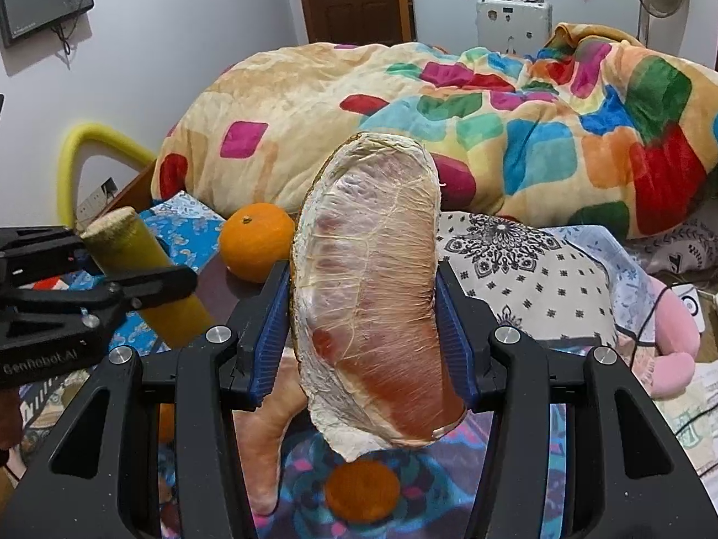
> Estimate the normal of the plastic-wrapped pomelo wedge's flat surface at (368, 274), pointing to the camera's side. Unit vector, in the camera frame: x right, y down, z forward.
[0.04, -0.15, -0.99]
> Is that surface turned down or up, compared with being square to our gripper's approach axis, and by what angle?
up by 37 deg
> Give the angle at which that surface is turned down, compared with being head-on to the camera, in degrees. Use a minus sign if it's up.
-8
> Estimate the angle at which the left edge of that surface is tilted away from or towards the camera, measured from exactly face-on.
towards the camera by 4 deg
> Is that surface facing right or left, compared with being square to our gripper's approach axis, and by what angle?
right by 2 deg
